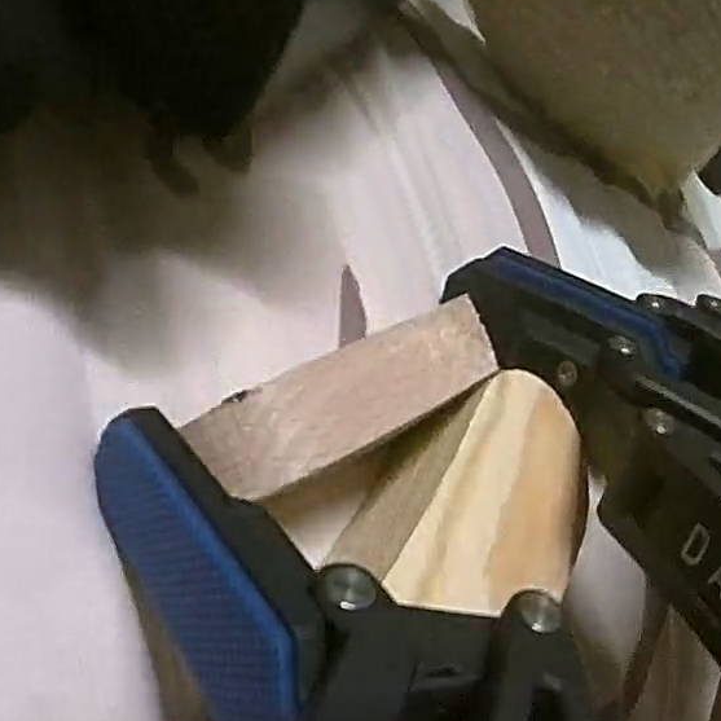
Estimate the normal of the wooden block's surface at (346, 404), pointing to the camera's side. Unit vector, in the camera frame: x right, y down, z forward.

(0.55, -0.49, -0.67)

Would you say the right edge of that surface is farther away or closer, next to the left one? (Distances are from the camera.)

farther away

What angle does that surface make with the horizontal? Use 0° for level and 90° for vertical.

6 deg

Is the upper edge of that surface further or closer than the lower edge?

further

